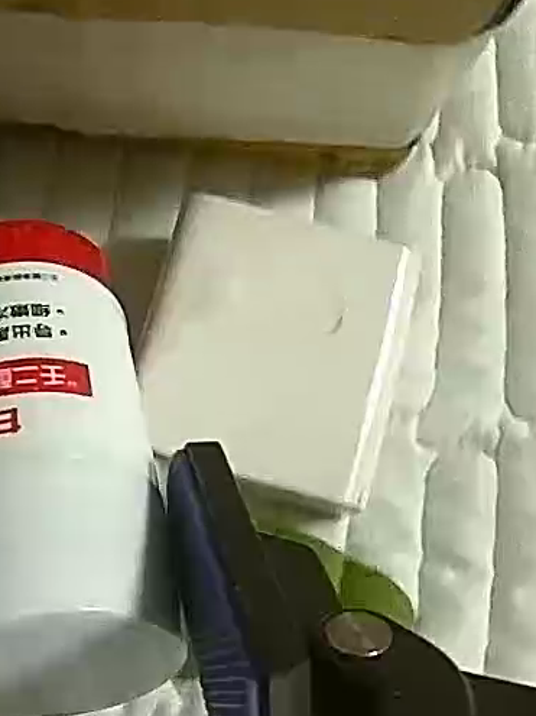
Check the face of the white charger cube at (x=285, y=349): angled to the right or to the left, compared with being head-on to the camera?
To the right.

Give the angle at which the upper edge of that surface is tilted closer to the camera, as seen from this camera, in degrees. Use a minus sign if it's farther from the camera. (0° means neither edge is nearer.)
-16

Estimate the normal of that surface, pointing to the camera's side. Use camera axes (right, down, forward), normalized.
[0.15, -0.25, -0.96]

